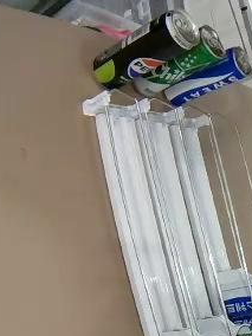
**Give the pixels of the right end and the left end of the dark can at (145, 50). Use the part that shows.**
(195, 23) and (97, 79)

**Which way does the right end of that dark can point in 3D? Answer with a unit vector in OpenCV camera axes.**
x=0.71, y=-0.32, z=-0.63

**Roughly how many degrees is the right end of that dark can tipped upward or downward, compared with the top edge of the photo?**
Upward by 30°

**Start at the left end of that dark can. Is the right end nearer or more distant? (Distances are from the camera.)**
Nearer

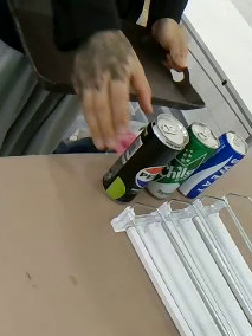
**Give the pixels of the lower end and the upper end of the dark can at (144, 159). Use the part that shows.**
(108, 196) and (180, 123)

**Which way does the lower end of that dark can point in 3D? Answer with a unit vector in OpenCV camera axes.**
x=-0.58, y=0.61, z=0.54

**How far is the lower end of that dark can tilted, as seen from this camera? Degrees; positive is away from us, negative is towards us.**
31

